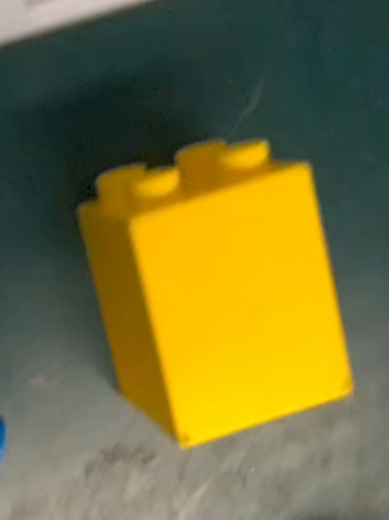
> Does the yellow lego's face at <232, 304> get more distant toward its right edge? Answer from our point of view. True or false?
True
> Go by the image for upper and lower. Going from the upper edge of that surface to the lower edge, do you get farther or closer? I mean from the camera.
Farther
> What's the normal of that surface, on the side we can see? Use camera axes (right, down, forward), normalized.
(0.38, 0.17, -0.91)
